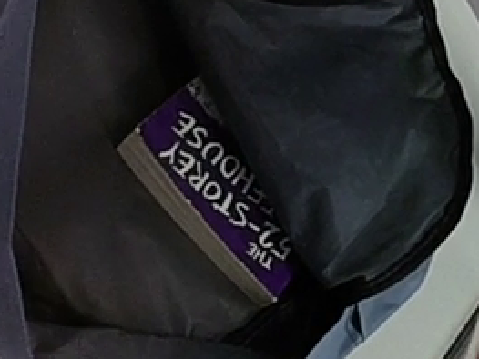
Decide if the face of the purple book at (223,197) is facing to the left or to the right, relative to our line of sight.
right
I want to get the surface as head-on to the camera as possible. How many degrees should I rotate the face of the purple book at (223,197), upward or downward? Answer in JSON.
{"turn": "down", "degrees": 20}
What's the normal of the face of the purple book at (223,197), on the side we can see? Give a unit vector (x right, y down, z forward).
[0.56, -0.31, -0.77]
